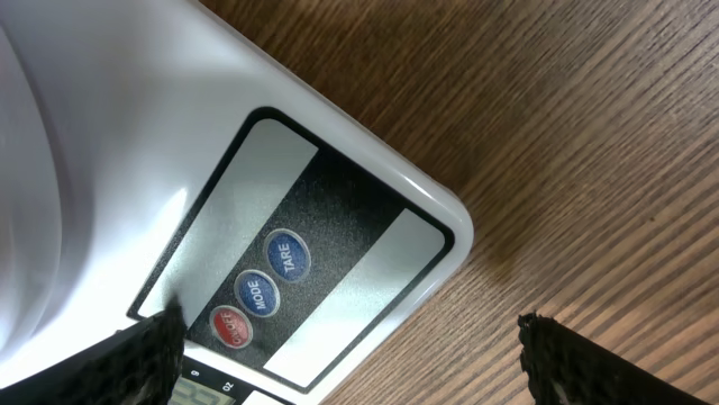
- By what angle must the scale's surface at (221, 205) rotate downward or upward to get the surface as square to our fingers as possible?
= turn it downward by 2 deg
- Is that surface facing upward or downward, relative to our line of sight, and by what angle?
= downward by 26 deg
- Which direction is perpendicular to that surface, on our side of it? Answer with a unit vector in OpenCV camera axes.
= (0.04, 0.41, -0.91)
